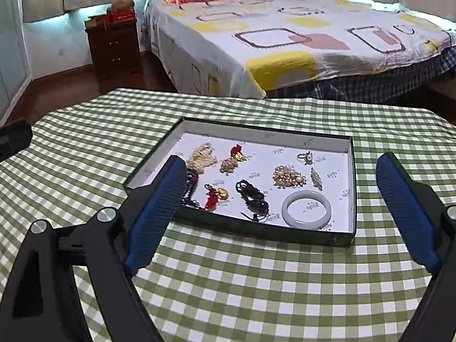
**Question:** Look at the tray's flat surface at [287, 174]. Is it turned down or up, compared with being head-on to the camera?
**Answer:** up

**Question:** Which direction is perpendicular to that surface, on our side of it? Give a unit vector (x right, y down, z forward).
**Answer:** (-0.09, -0.73, -0.67)

